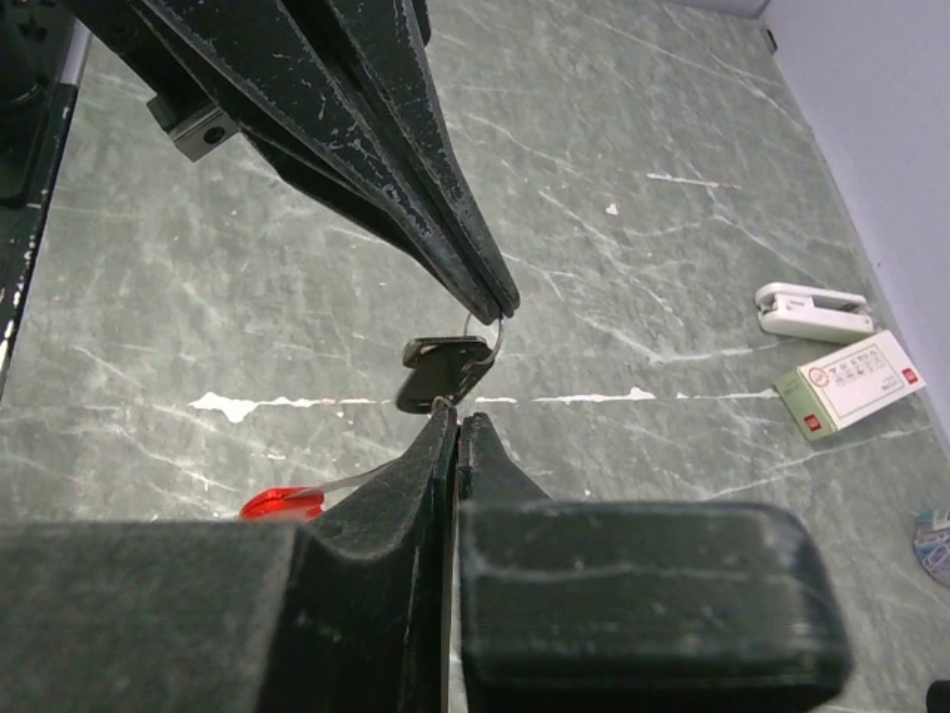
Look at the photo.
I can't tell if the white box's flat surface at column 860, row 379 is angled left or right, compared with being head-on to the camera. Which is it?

right

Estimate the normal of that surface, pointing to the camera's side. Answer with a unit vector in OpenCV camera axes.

(0.18, -0.41, -0.90)

